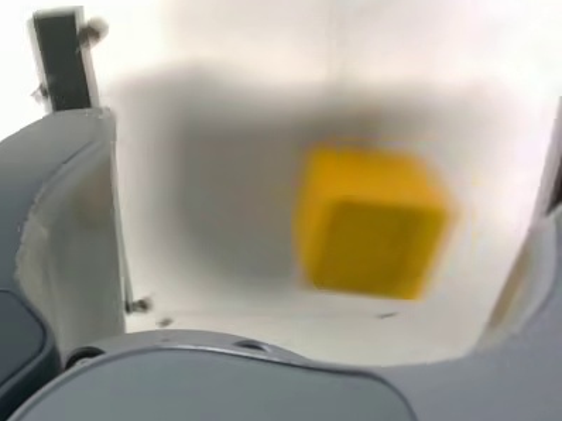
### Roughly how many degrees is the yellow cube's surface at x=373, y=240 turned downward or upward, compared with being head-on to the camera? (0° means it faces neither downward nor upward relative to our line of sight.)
down by 33 degrees

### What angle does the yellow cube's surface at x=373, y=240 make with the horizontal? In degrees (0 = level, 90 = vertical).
3 degrees

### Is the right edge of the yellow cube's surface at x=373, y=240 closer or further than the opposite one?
further

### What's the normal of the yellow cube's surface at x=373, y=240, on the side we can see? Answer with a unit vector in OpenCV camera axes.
[0.09, 0.50, -0.86]

